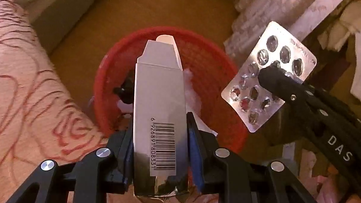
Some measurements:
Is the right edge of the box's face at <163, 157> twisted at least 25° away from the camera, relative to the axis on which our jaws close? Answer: no
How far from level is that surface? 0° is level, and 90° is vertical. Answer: 4°
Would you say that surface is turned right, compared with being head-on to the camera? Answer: yes
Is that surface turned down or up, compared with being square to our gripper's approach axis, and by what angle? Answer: 40° up
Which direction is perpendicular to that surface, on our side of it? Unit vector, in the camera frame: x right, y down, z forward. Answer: x=0.39, y=-0.26, z=-0.88
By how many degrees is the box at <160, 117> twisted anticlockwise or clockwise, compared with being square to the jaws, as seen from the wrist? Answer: 2° anticlockwise
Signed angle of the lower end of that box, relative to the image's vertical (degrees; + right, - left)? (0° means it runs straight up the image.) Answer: 1
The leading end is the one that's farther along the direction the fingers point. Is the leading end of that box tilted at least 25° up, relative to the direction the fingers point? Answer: yes
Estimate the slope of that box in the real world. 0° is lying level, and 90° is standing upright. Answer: 1°
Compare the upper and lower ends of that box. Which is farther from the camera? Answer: upper
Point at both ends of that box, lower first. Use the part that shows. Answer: <162, 197> and <158, 36>
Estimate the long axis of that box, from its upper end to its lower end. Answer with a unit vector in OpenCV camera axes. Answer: x=0.07, y=0.95, z=-0.32
